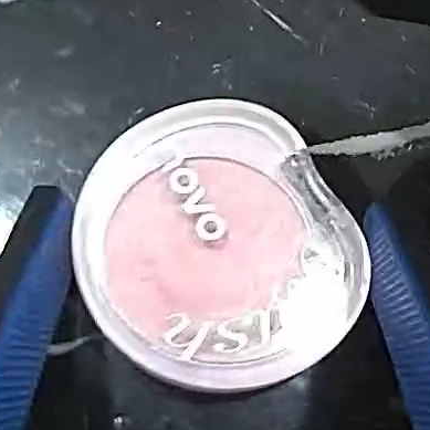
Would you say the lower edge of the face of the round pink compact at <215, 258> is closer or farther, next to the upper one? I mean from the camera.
Closer.

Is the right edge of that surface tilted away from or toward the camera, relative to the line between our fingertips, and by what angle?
Away from the camera by 3 degrees.

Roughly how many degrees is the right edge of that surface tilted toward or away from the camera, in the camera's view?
Away from the camera by 4 degrees.

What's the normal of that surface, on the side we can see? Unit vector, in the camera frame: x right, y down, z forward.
x=0.06, y=-0.31, z=-0.95

